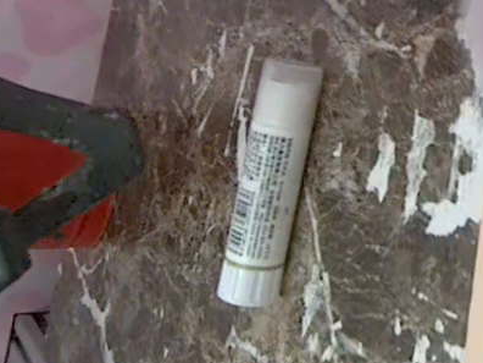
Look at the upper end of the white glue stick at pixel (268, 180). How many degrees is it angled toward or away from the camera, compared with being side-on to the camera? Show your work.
Ends: upper (291, 61); lower (244, 307)
Axis, lower to upper (right, down, forward): (0.15, -0.96, -0.22)
Result: toward the camera by 13 deg
